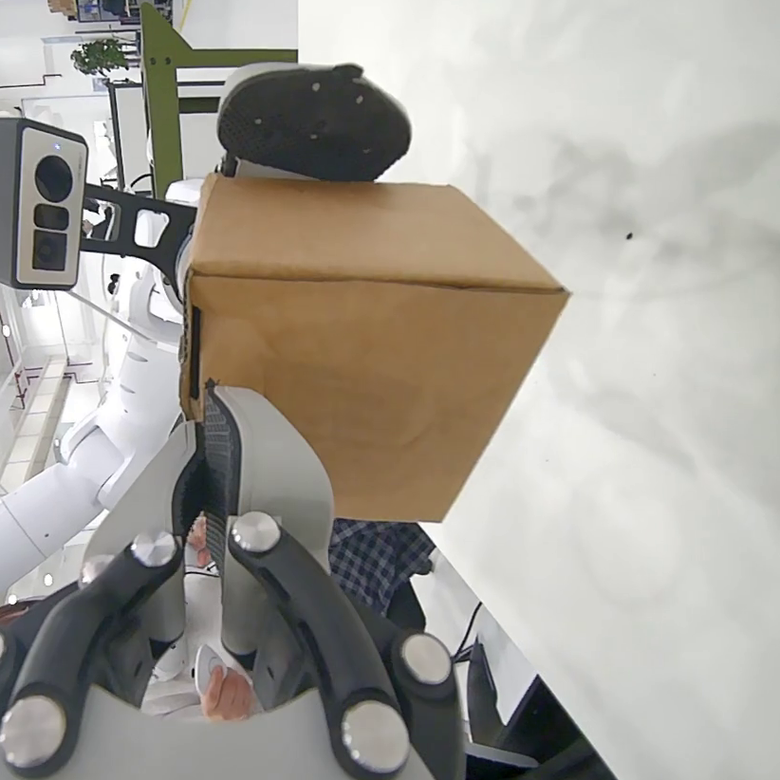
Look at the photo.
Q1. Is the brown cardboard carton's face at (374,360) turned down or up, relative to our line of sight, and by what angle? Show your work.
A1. Normal (right, down, forward): x=0.21, y=0.53, z=-0.82
Result: down by 29°

